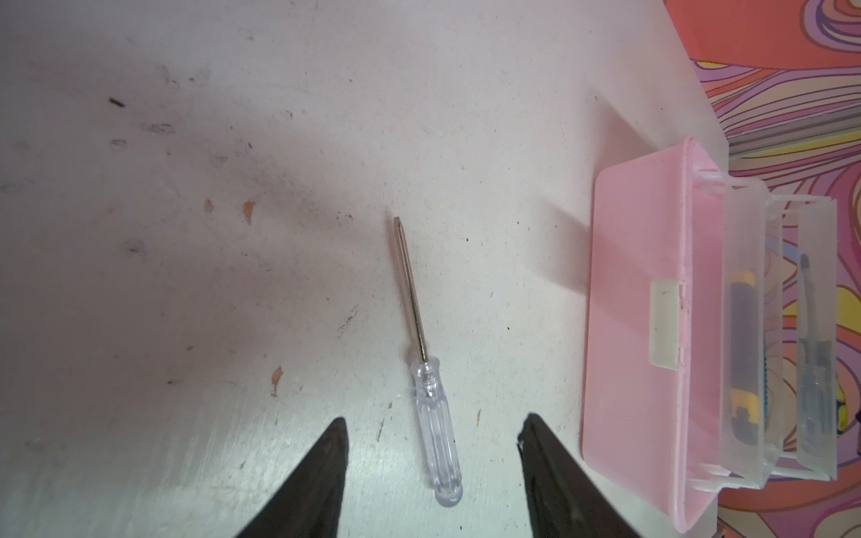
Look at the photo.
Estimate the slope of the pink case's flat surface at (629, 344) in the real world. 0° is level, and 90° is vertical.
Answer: 83°
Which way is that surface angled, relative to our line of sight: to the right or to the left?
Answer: To the left
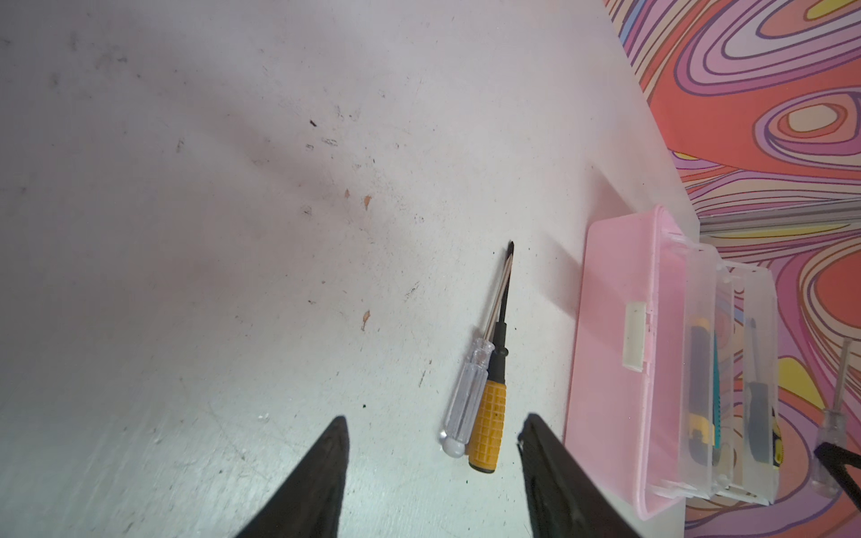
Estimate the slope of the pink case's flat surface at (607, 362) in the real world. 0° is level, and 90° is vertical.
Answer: 83°
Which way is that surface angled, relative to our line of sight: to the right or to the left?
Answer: To the left
